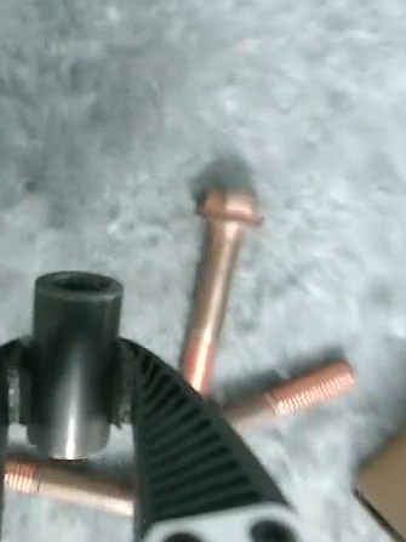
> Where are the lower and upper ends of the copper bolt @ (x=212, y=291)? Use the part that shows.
(x=192, y=392) and (x=233, y=191)
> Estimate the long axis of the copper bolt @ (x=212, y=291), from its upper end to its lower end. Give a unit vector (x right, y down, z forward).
[-0.18, 0.94, 0.27]
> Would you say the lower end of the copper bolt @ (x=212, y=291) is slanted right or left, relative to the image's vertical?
left
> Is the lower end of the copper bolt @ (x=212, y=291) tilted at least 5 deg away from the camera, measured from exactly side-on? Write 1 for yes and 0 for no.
1
